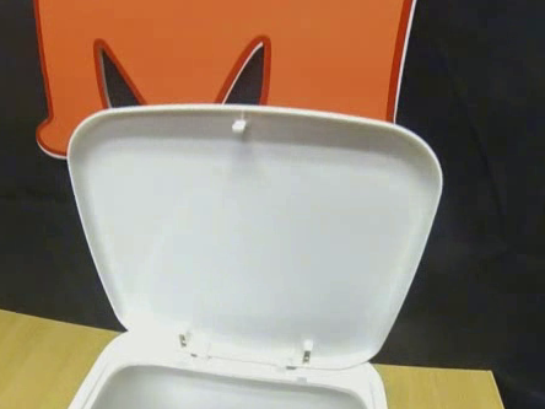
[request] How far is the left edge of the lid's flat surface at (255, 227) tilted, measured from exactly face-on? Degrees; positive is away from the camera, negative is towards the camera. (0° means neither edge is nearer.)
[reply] 12
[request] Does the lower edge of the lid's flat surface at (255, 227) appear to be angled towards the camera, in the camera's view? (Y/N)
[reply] N
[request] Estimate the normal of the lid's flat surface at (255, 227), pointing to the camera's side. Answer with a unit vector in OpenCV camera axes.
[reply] [-0.14, 0.44, -0.89]
